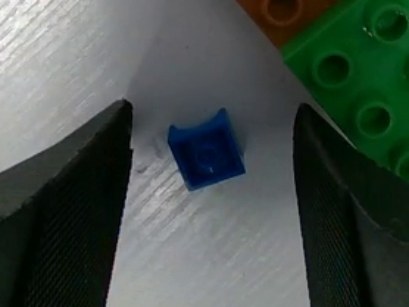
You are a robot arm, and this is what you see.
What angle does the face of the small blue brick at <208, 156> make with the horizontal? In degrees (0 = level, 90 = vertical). 3 deg
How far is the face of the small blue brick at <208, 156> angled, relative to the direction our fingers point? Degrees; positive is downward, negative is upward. -36
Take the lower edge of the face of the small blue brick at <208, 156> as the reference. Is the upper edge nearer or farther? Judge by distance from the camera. nearer
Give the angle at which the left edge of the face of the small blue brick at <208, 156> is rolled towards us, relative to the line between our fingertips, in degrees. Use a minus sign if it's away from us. 1
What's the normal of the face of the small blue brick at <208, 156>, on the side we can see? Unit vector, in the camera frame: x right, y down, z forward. [-0.04, 0.43, -0.90]
